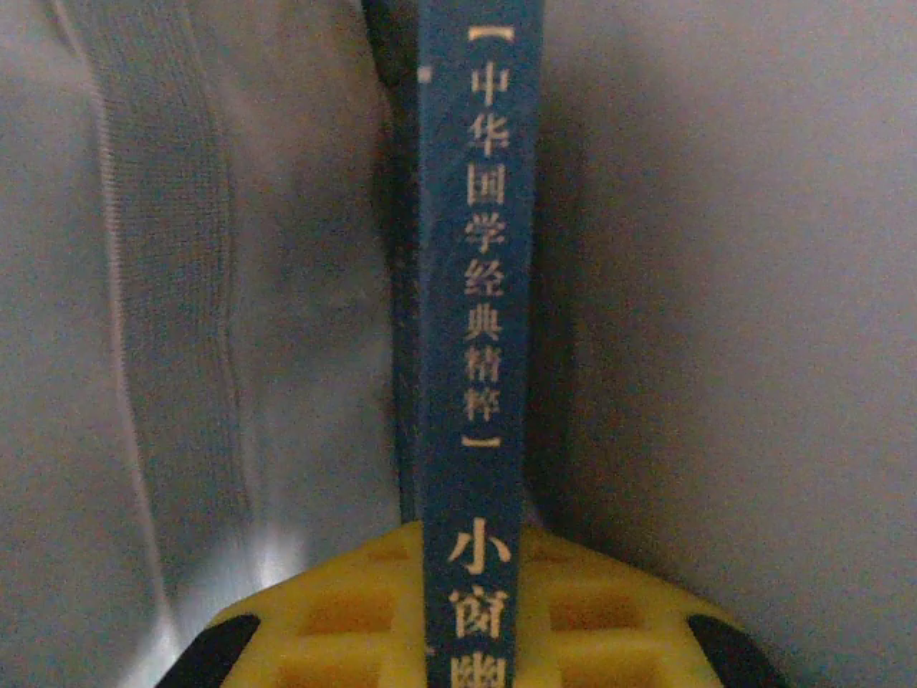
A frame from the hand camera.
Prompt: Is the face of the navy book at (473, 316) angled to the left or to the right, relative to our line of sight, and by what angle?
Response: Right by 1 degree

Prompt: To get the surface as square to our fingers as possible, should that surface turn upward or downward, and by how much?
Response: Turn it down by 17 degrees

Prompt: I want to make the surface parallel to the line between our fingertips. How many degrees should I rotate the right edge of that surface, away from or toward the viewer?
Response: 0 degrees

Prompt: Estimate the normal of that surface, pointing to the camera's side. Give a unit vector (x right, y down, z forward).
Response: x=-0.01, y=0.16, z=-0.99

